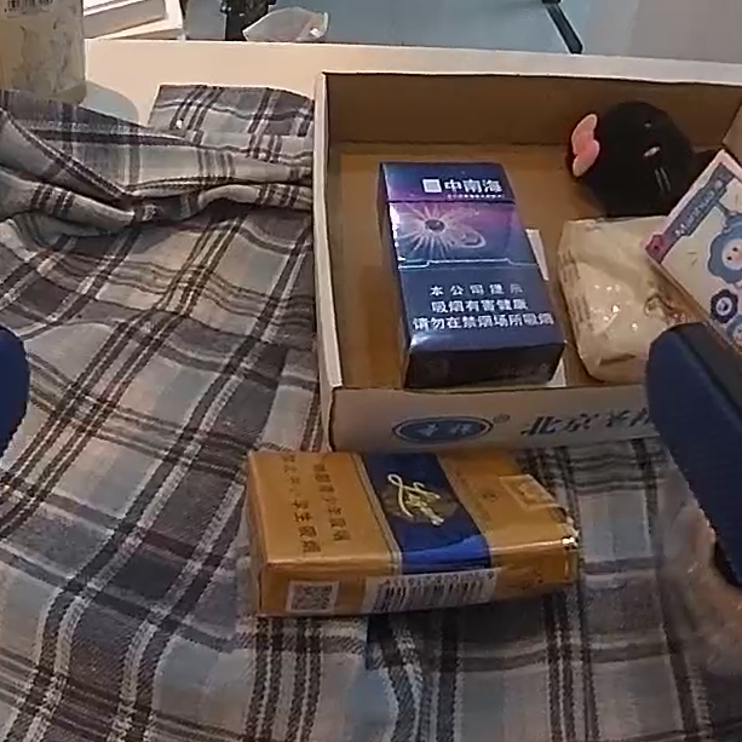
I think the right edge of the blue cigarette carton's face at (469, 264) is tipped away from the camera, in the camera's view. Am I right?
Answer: Yes.
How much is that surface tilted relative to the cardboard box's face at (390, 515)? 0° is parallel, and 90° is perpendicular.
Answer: 27 degrees.
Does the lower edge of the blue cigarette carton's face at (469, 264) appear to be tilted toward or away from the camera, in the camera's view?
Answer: Toward.
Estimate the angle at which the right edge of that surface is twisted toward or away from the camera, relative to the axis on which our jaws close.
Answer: 2 degrees away.
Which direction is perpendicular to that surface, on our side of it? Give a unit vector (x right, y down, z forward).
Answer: [0.08, -0.62, -0.78]
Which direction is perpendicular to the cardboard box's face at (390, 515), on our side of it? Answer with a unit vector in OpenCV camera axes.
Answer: [0.16, -0.89, -0.42]
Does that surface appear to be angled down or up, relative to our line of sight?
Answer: Up.
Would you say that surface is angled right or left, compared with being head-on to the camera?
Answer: Right.
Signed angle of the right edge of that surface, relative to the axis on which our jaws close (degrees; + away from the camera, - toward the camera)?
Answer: 8
